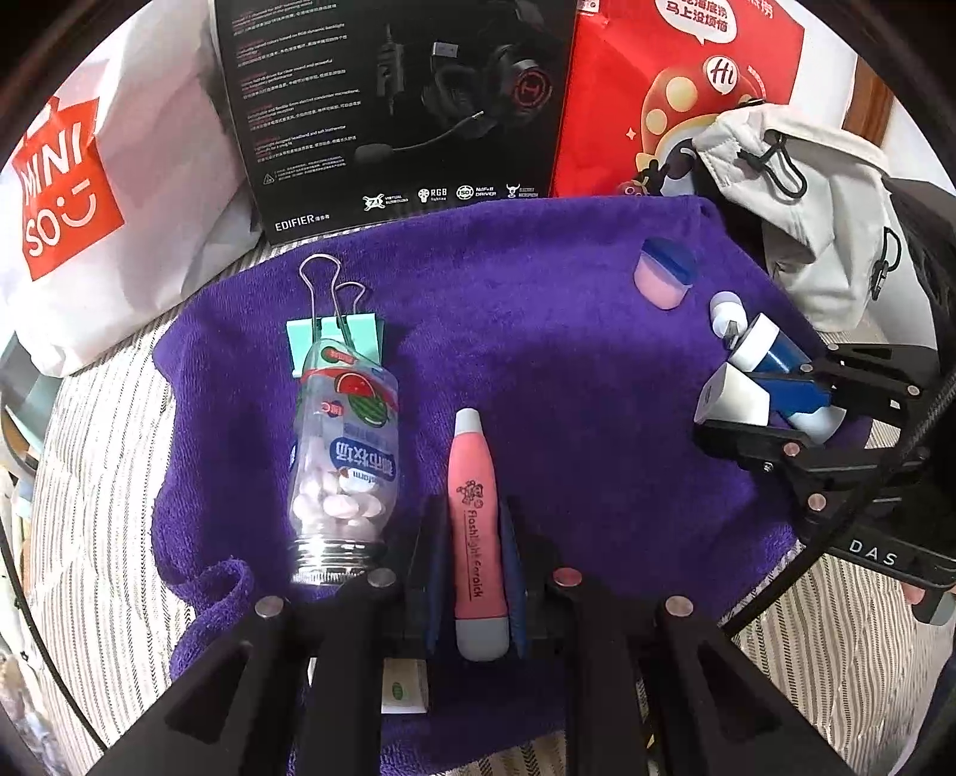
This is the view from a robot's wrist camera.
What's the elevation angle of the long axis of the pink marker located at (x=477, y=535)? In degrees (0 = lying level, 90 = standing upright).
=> 1 degree
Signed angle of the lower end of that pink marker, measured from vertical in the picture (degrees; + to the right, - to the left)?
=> 4
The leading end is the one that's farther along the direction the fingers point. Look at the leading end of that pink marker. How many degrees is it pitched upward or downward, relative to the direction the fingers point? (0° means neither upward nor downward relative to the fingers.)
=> 44 degrees upward
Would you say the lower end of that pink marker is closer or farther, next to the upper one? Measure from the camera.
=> Closer
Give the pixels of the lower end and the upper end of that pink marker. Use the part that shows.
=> (x=486, y=661) and (x=468, y=408)
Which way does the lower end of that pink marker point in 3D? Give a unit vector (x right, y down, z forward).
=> (0.07, 0.82, -0.57)
